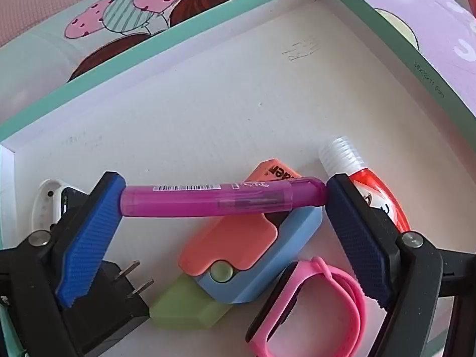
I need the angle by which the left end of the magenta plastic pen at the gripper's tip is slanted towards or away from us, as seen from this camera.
towards by 6 degrees

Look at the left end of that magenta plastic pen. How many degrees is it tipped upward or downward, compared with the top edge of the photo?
down by 4 degrees

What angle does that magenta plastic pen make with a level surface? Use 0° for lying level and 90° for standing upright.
17 degrees

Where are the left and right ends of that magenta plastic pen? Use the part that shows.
(x=120, y=203) and (x=326, y=190)

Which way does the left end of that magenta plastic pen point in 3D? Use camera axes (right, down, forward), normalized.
[-0.99, 0.06, -0.15]

